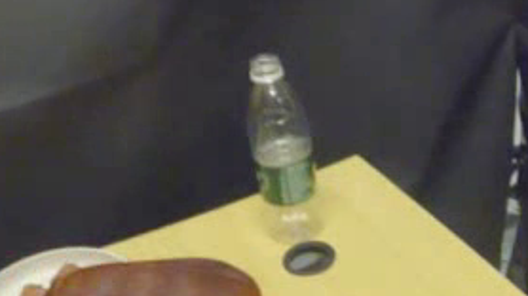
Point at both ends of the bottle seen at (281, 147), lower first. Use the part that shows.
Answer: (295, 240) and (263, 54)
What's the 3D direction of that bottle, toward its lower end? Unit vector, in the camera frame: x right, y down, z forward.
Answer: [0.15, 0.93, 0.33]
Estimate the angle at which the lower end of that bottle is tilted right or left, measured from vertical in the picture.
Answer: Right by 10 degrees.
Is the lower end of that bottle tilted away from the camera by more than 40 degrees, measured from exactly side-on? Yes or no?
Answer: No.
